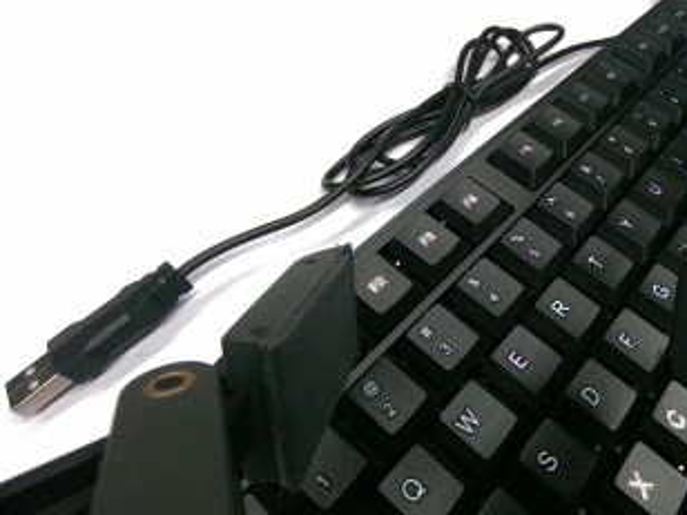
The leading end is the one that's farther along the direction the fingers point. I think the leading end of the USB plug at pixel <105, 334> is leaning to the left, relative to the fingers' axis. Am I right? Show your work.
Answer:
Ends: right <180, 275>; left <10, 407>
Axis, left to right (right, down, forward): [0.71, -0.67, 0.24]
Fingers: [0.25, -0.32, 0.91]
Result: No
